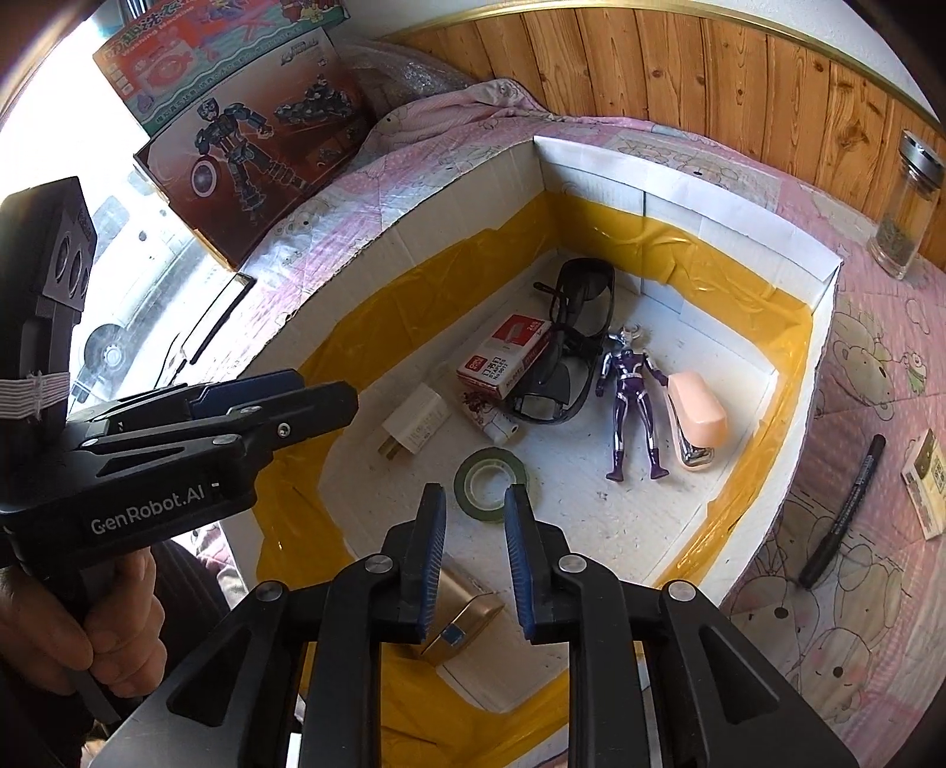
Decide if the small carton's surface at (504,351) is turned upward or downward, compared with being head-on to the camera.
Up.
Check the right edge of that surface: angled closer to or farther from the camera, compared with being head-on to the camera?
Closer.
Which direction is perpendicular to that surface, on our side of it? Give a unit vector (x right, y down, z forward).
[-0.29, -0.65, -0.70]
